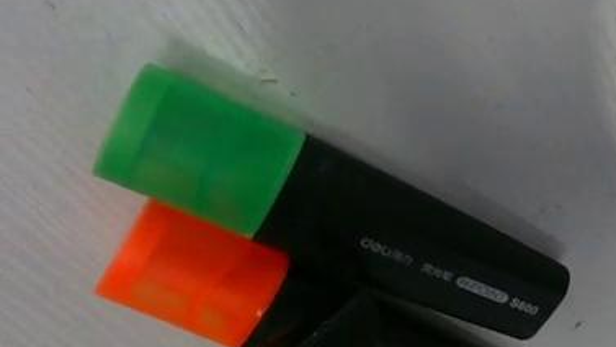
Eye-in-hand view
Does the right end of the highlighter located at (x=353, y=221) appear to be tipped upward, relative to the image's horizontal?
No.
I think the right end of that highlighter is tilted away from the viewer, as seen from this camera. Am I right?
Yes.
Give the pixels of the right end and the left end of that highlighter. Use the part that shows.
(x=557, y=308) and (x=114, y=118)
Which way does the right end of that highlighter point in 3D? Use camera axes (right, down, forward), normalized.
x=0.90, y=0.42, z=0.12
